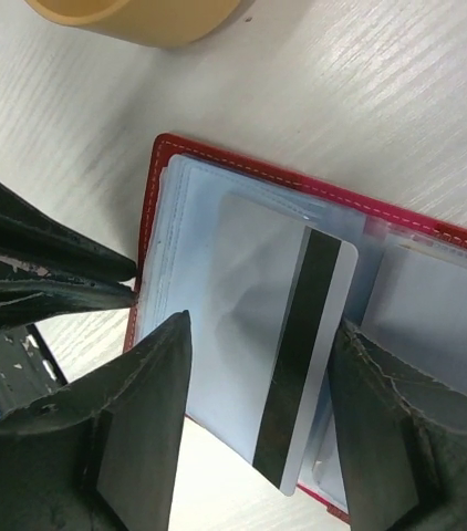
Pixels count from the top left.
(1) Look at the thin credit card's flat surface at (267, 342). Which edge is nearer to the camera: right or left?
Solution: right
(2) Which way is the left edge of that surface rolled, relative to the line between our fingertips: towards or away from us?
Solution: away
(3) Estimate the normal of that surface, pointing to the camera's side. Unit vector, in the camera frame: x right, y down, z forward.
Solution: (-0.70, 0.07, -0.71)
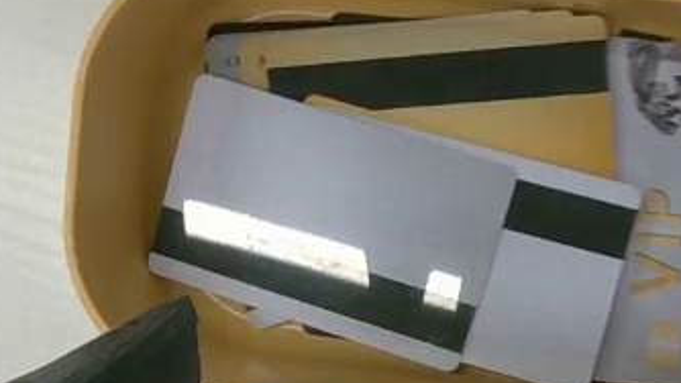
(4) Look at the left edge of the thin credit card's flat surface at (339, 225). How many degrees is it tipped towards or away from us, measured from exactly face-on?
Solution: 12 degrees away
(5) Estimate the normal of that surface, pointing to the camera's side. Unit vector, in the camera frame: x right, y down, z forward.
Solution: (-0.20, 0.05, -0.98)
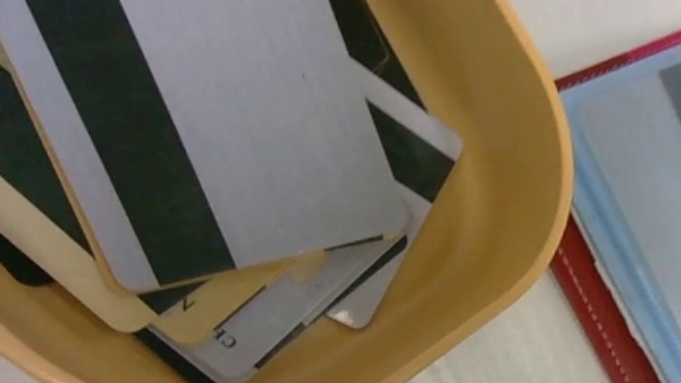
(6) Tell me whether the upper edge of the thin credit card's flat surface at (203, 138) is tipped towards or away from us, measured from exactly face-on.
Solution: away
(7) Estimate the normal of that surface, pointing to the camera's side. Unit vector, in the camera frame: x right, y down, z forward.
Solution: (0.22, -0.26, -0.94)
